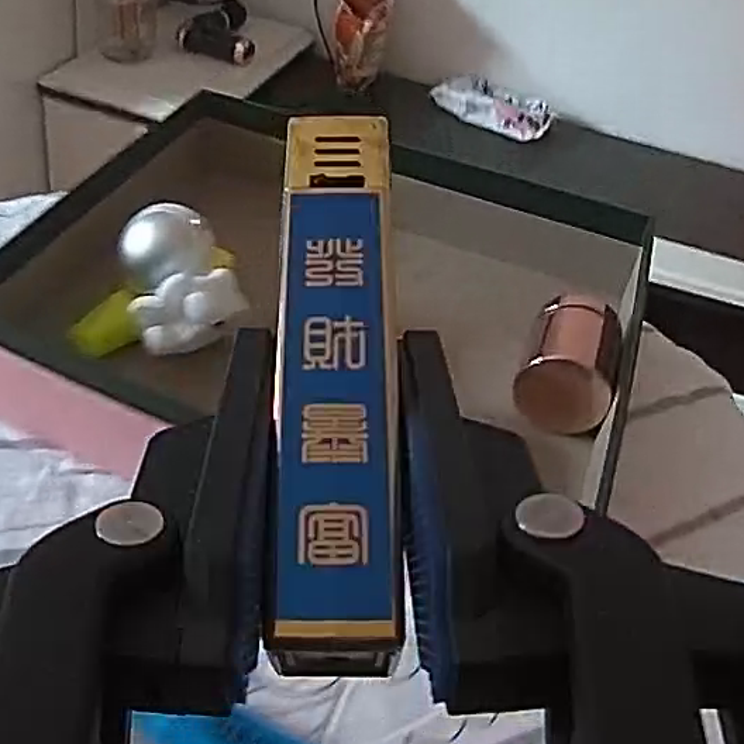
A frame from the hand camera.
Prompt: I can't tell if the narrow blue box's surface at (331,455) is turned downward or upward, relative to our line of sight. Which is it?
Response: Up

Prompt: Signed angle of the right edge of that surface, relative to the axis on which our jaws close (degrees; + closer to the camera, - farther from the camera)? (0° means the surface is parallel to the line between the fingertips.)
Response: -1

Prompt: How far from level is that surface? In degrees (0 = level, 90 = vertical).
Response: 8°

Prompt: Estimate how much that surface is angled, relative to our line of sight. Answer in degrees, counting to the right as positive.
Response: 1

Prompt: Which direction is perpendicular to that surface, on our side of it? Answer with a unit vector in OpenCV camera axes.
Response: [0.05, -0.63, -0.77]

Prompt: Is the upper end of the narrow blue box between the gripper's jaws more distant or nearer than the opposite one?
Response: More distant

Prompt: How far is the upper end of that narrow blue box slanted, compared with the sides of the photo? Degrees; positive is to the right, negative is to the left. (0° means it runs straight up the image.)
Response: 0

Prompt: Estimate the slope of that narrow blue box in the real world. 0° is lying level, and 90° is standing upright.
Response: 7°

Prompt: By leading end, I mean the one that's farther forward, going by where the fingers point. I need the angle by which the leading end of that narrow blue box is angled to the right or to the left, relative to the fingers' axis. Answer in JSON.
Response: {"direction": "none", "degrees": 0}

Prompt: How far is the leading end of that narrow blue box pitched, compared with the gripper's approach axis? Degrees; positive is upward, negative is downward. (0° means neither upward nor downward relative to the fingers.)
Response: 22

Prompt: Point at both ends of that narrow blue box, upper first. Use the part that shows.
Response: (335,118) and (337,675)

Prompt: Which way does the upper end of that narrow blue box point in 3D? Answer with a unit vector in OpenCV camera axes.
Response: [-0.03, -0.79, 0.62]

